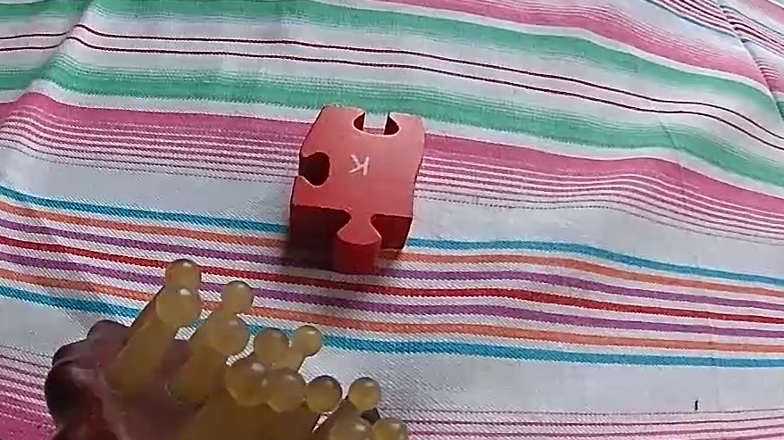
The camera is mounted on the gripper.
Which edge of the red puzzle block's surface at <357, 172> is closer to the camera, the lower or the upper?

lower

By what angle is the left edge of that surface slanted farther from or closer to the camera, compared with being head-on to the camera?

closer by 7°

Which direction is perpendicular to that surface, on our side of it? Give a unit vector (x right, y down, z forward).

[0.16, -0.55, -0.82]

